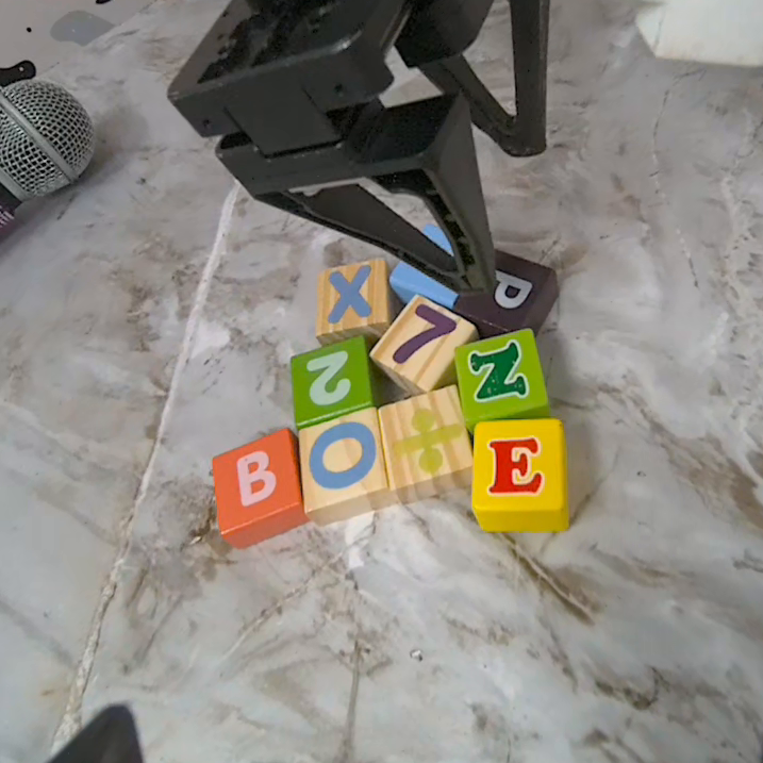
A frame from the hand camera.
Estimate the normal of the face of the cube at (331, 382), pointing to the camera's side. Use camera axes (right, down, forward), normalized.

(-0.28, -0.47, -0.84)

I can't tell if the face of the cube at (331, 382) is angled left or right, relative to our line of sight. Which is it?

Left.

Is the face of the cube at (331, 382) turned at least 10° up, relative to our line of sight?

Yes.

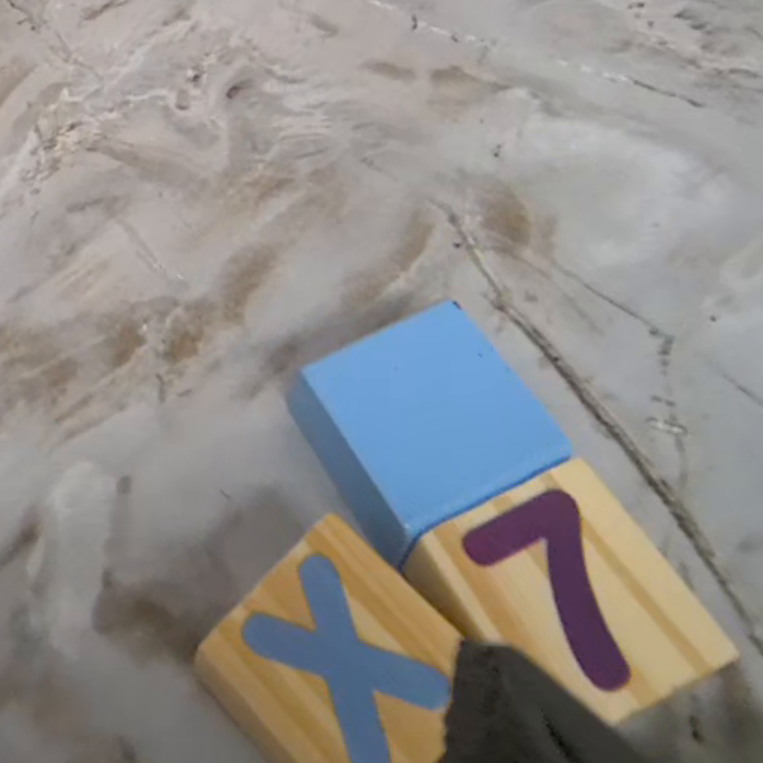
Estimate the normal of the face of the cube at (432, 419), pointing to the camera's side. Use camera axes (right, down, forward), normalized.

(0.17, -0.46, -0.87)

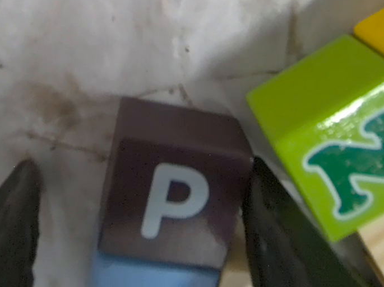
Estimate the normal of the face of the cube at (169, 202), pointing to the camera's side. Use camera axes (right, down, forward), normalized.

(0.14, 0.55, -0.82)

